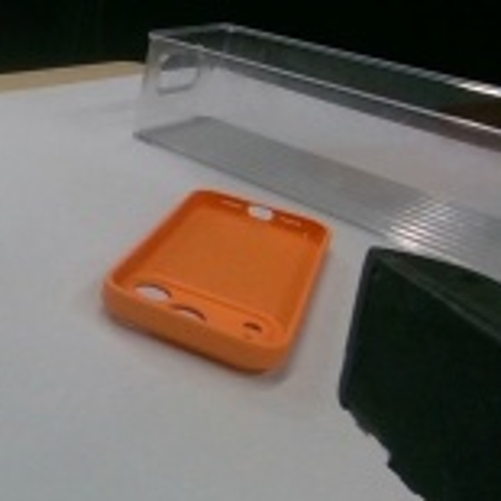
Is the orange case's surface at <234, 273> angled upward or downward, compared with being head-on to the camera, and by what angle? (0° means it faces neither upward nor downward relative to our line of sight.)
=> 63 deg up
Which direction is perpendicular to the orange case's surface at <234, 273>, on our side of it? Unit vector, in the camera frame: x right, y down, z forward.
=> x=0.26, y=-0.87, z=-0.41
